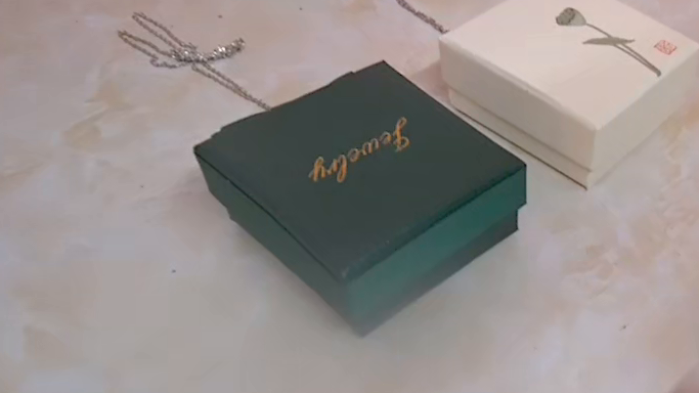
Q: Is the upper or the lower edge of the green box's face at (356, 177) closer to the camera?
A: the lower edge
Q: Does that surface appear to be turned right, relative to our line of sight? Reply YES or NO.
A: NO
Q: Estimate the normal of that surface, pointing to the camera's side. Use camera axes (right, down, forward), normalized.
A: x=-0.16, y=-0.74, z=-0.65
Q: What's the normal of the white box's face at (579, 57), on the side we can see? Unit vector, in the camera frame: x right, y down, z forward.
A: x=-0.15, y=-0.74, z=-0.66
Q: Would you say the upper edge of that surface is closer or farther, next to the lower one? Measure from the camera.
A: farther
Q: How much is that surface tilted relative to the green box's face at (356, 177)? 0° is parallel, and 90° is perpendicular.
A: 1 degree
